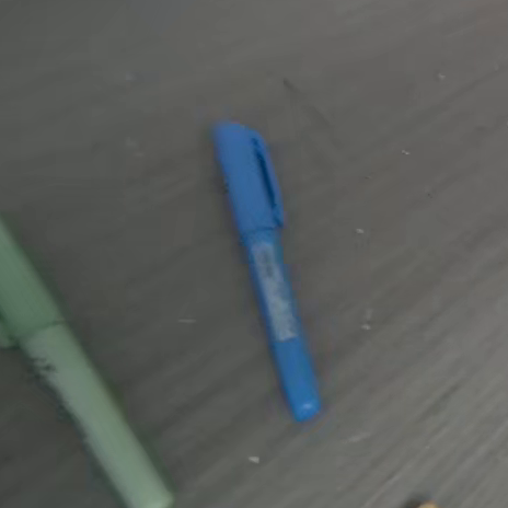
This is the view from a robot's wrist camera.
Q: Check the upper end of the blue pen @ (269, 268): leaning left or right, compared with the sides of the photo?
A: left
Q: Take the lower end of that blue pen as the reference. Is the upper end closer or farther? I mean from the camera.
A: farther
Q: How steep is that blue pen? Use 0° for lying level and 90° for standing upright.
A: 1°
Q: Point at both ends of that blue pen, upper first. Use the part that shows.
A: (236, 119) and (303, 421)
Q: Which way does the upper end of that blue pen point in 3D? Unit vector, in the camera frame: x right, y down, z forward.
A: x=-0.22, y=-0.85, z=0.47
